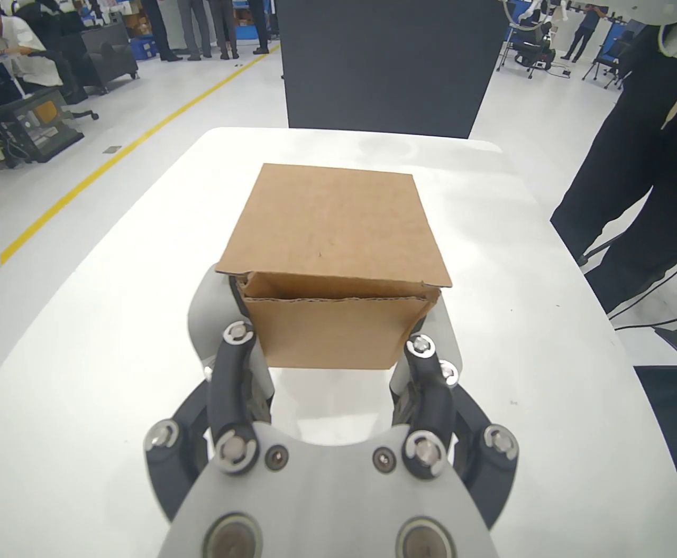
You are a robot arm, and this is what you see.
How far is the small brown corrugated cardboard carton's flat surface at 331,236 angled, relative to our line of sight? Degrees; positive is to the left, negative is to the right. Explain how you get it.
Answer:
Normal (right, down, forward): (0.09, -0.65, -0.76)
Result: -6
